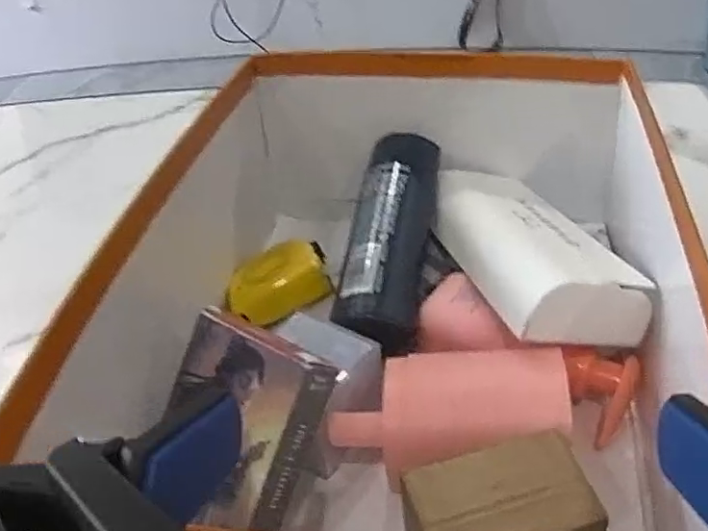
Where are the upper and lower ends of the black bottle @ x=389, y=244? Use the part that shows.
x=412, y=134 and x=368, y=353
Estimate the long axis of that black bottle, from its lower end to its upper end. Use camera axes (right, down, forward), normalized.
[0.18, -0.74, 0.65]
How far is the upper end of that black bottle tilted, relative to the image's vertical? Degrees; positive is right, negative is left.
12
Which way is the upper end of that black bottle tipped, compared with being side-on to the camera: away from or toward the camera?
Away from the camera
